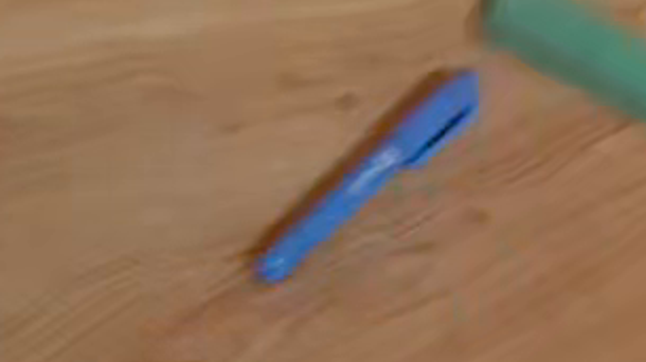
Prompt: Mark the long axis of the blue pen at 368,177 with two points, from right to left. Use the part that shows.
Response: 478,80 and 256,277

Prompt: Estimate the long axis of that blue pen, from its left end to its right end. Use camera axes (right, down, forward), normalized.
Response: (0.57, -0.46, 0.68)

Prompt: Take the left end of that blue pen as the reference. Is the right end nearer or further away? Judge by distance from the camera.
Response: further away

